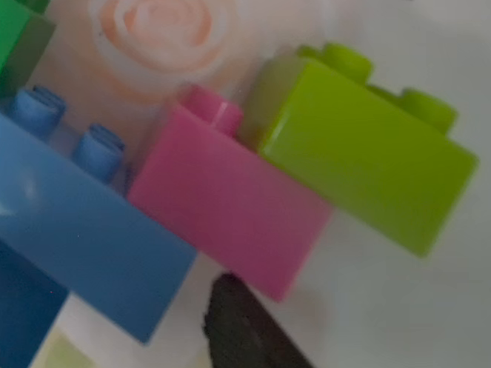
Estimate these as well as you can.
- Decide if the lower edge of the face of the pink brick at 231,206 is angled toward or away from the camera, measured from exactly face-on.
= away from the camera
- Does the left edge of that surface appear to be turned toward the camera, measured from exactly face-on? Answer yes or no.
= yes
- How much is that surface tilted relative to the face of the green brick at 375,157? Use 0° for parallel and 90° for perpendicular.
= 2°
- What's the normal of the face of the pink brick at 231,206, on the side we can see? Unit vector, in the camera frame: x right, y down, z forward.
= (0.25, 0.29, -0.92)
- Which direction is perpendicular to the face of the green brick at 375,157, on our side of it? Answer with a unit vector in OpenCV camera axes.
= (0.22, 0.27, -0.94)
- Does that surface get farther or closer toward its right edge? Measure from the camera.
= farther
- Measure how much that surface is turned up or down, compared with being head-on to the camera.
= 13° down
